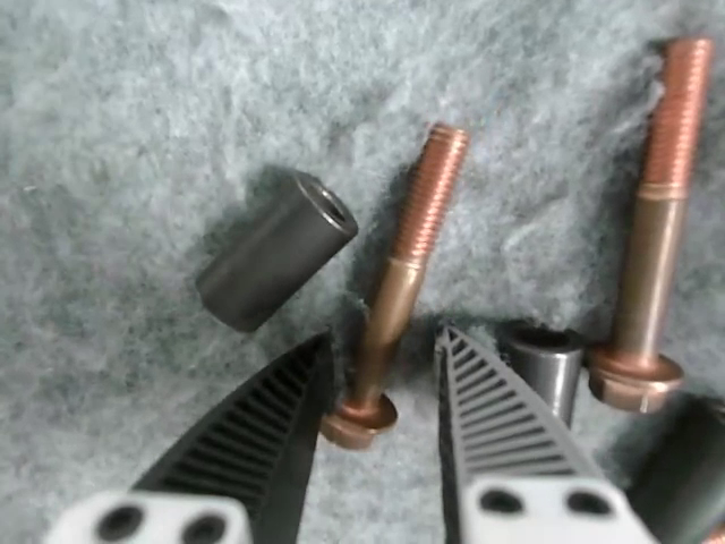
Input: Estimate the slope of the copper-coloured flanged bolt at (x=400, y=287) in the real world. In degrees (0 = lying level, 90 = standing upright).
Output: 1°
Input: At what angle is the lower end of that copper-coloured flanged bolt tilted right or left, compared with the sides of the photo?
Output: 17° left
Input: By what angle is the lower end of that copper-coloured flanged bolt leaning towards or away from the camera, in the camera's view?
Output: 19° away
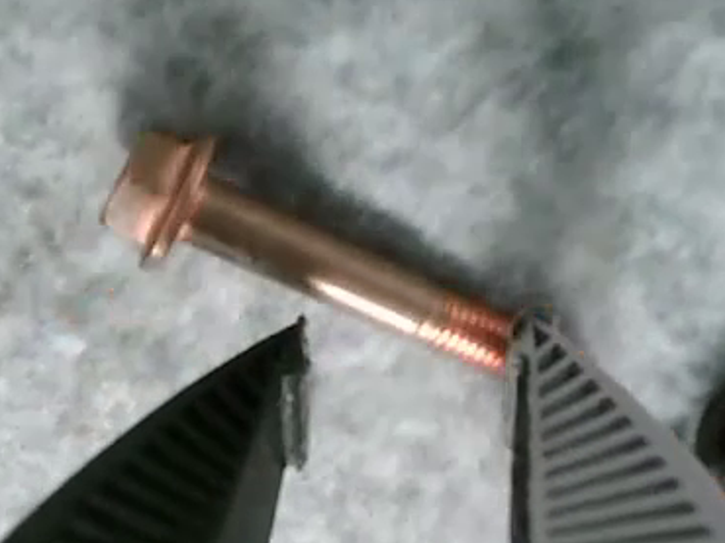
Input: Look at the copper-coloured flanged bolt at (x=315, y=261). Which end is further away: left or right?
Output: right
